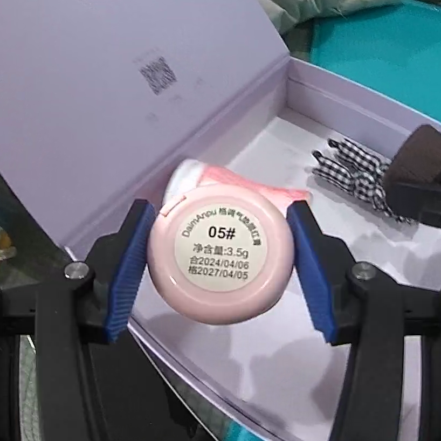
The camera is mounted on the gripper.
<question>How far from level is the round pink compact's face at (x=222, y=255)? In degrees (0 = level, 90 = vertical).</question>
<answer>13 degrees.</answer>
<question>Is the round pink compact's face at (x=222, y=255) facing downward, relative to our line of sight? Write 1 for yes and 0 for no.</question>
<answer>0</answer>
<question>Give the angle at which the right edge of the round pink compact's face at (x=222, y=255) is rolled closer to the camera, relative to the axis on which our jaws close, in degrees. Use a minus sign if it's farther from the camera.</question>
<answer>-1</answer>
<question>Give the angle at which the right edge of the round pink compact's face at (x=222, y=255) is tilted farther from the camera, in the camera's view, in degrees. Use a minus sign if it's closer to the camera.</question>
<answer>2</answer>
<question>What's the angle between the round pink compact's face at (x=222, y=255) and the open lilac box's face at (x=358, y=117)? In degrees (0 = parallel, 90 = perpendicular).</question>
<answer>79 degrees.</answer>
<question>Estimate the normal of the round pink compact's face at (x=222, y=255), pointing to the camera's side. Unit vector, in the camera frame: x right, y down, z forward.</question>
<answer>[0.03, -0.25, -0.97]</answer>
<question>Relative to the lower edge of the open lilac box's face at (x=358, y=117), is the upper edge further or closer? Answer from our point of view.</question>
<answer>Closer.</answer>
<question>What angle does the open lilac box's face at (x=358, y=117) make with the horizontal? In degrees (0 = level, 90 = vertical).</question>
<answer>86 degrees.</answer>
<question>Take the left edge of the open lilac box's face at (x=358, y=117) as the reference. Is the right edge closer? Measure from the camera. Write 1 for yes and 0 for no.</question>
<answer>1</answer>
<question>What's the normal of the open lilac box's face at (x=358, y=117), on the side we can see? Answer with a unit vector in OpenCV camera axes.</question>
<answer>[-0.66, 0.65, -0.38]</answer>
